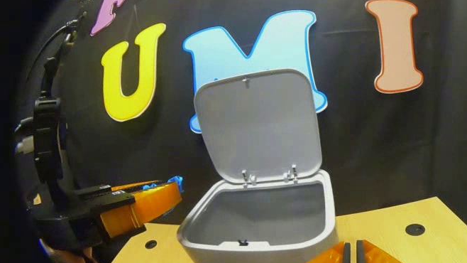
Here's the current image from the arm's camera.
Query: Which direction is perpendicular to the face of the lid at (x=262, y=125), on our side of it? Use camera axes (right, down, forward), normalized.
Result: x=-0.30, y=0.36, z=-0.89
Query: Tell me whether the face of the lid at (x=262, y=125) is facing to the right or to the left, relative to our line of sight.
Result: to the left
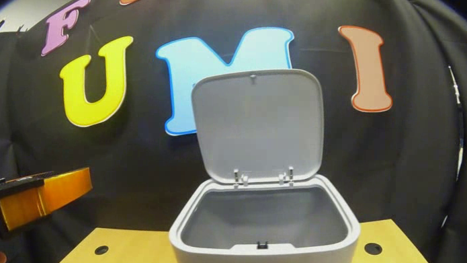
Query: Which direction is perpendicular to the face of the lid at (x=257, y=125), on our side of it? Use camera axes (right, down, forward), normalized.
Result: x=-0.09, y=0.25, z=-0.96
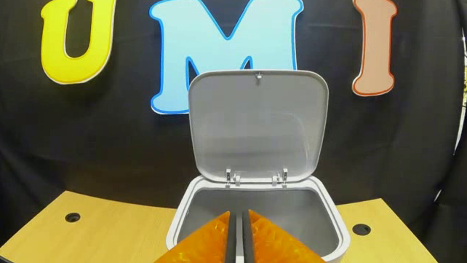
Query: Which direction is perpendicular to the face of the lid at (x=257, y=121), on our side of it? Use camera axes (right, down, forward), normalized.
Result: x=-0.04, y=0.47, z=-0.88
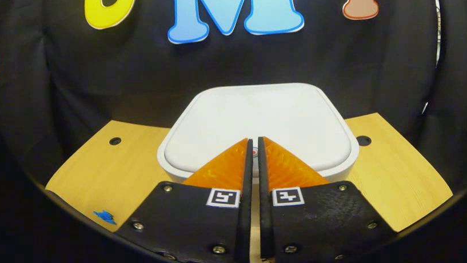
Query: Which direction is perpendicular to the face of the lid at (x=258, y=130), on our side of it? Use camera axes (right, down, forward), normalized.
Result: x=-0.11, y=-0.76, z=-0.65
